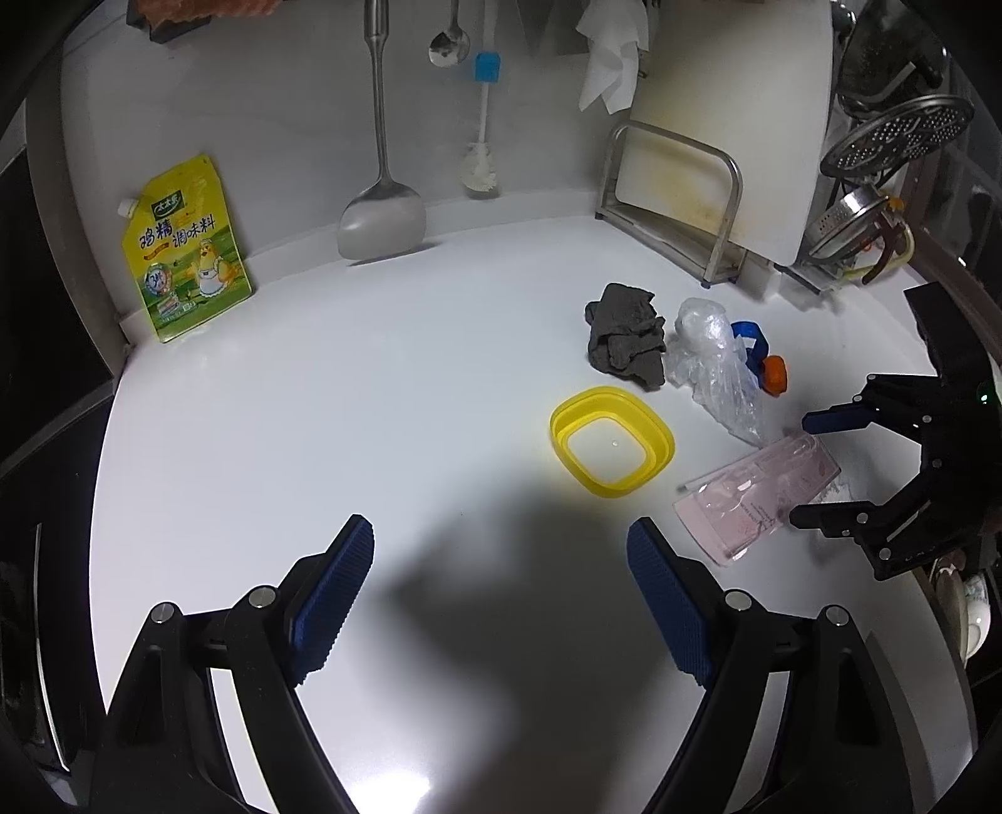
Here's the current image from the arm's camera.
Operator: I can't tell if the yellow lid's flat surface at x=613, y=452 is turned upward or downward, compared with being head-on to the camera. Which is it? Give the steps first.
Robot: Normal (right, down, forward): [0.05, -0.67, -0.74]
Result: Up
